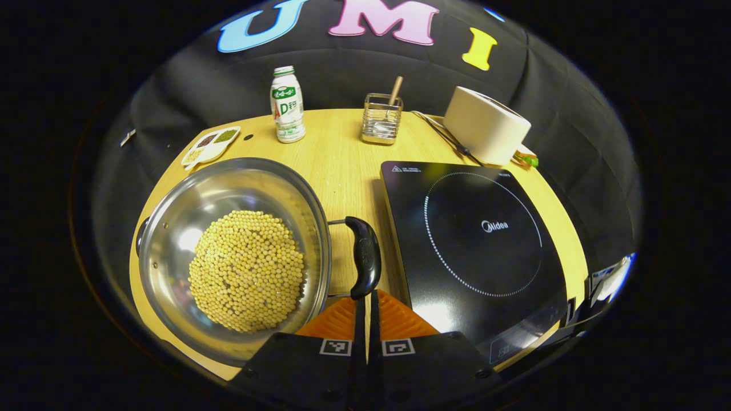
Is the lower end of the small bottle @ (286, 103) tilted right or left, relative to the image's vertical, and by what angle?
6° right.

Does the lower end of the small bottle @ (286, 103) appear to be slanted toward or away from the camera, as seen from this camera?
Away.

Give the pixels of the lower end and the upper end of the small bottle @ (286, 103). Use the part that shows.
(292, 142) and (284, 66)

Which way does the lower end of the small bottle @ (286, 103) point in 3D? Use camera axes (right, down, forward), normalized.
(-0.06, 0.67, 0.74)

